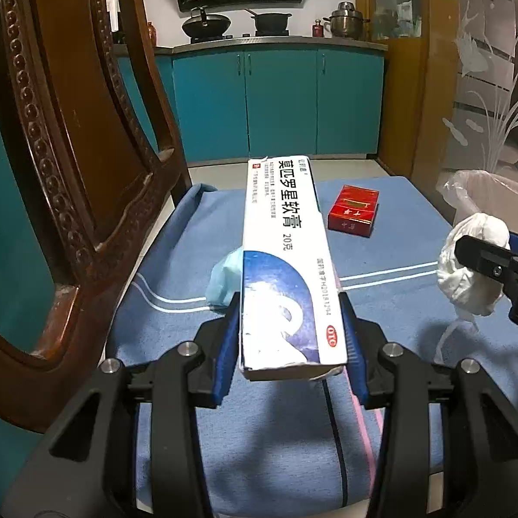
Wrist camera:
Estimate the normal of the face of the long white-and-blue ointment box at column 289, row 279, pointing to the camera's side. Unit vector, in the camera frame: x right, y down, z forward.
(-0.07, -0.58, -0.81)
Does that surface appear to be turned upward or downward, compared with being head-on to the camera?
up
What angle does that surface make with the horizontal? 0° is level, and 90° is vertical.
13°
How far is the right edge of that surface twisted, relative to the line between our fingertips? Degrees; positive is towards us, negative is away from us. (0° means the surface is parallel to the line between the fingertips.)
0
